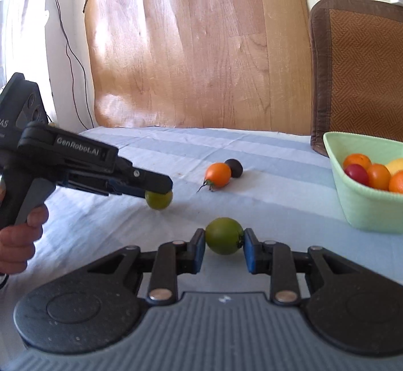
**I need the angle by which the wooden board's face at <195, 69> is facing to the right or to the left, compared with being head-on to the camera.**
To the left by 35 deg.

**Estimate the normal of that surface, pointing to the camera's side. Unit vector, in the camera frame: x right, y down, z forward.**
(-0.53, 0.51, -0.68)

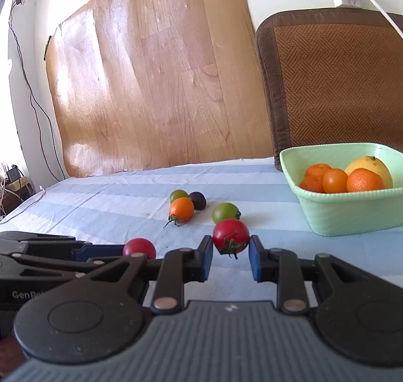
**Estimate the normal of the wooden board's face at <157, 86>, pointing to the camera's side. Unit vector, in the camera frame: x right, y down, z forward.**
(-0.39, 0.47, -0.79)

